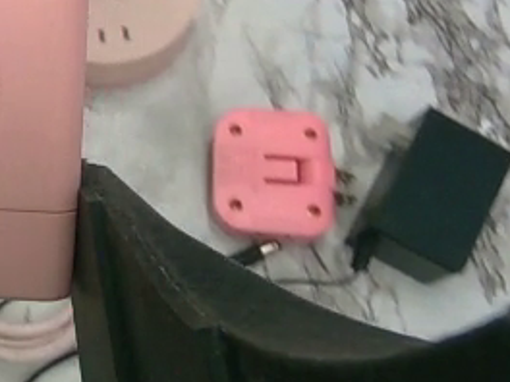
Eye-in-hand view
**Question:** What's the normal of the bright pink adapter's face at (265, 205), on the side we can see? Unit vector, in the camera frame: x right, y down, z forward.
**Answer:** x=0.17, y=-0.32, z=-0.93

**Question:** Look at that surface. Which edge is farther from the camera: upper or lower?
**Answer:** Upper

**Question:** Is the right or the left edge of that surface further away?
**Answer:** Right

